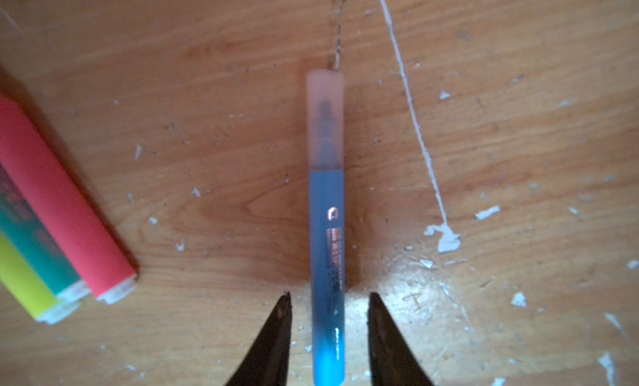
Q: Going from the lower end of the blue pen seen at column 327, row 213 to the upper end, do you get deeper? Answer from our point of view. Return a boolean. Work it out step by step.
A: Ends: upper column 325, row 69; lower column 330, row 385
Axis, lower to upper (right, down, forward): (-0.02, -0.99, -0.13)
Result: false
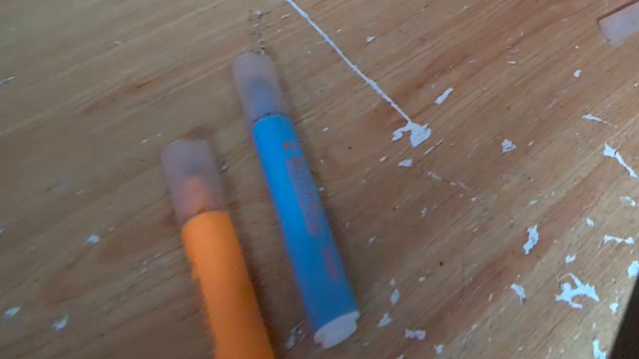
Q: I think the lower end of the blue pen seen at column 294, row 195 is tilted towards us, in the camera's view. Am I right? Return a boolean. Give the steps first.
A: Ends: lower column 342, row 341; upper column 248, row 53
Axis, upper to lower (right, down, forward): (0.33, 0.84, -0.43)
Result: true
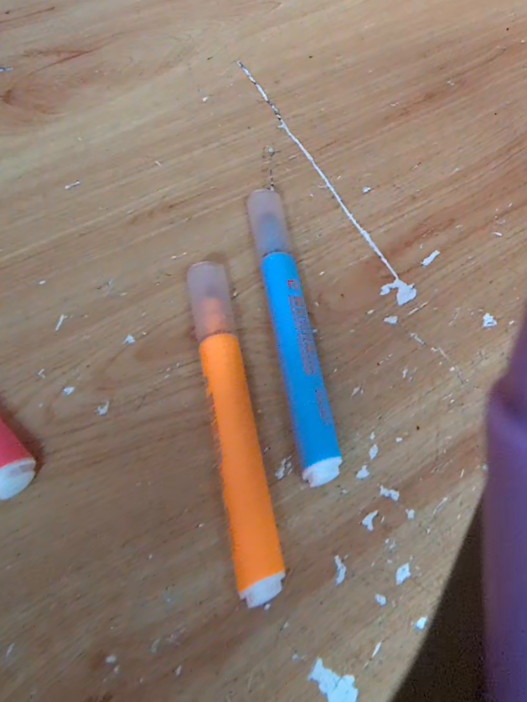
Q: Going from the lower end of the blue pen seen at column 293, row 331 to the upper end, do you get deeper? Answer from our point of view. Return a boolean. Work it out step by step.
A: Ends: upper column 261, row 189; lower column 326, row 482
Axis, lower to upper (right, down, forward): (-0.22, -0.89, 0.40)
Result: true
